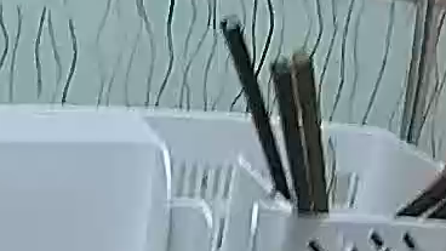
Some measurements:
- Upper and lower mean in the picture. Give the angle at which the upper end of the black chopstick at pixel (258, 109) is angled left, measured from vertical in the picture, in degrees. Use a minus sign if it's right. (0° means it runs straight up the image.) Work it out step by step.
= Ends: upper (228, 19); lower (285, 200)
Result: 17
